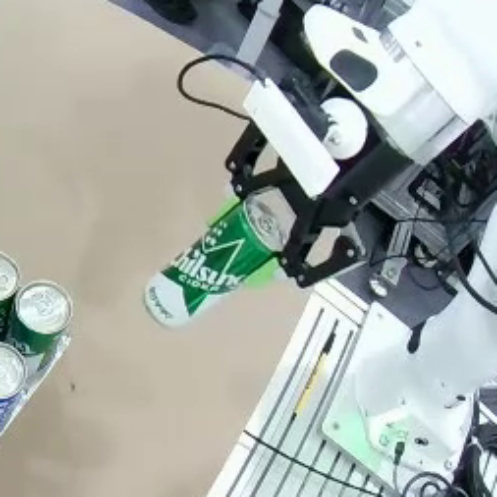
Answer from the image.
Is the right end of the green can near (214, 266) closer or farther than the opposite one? closer
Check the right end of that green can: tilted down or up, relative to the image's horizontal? up
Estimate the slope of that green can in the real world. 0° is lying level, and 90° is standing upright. 64°
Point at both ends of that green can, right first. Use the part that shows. (275, 215) and (152, 315)
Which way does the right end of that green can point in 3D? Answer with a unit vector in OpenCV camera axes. (0.71, -0.56, -0.43)
